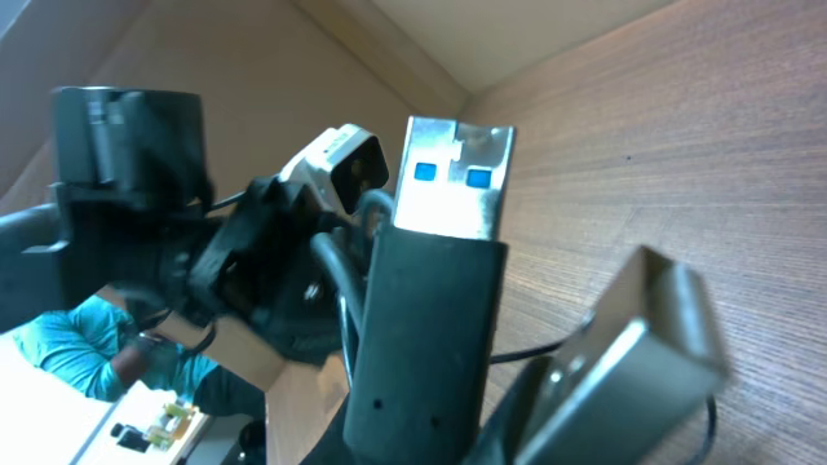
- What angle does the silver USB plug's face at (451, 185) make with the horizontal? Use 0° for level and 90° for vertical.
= 58 degrees
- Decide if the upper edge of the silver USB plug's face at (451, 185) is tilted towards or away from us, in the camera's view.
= away from us
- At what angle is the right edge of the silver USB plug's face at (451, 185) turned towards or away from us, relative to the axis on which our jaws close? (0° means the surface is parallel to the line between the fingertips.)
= 7 degrees towards us
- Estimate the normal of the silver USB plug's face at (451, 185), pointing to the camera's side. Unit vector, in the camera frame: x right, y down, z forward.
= [-0.12, -0.20, -0.97]
